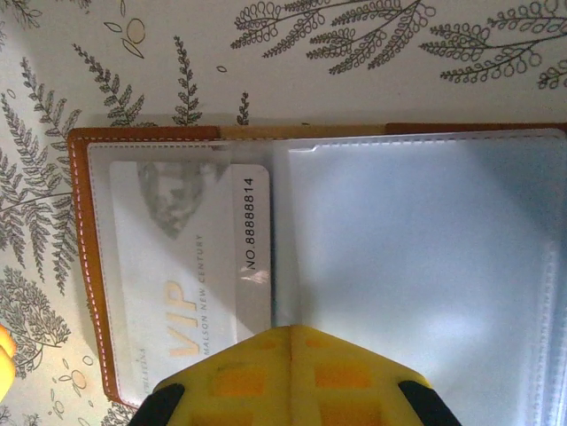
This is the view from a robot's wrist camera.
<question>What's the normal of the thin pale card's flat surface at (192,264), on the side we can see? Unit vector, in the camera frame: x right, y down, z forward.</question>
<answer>x=-0.38, y=0.21, z=-0.90</answer>
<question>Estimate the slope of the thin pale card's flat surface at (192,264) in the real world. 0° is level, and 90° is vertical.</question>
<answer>2 degrees</answer>
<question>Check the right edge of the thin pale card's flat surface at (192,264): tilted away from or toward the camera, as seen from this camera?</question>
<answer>Toward</answer>
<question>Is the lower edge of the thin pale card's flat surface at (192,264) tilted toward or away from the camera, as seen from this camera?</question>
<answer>Away</answer>
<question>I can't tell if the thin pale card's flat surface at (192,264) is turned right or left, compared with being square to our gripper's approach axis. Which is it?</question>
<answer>Left</answer>
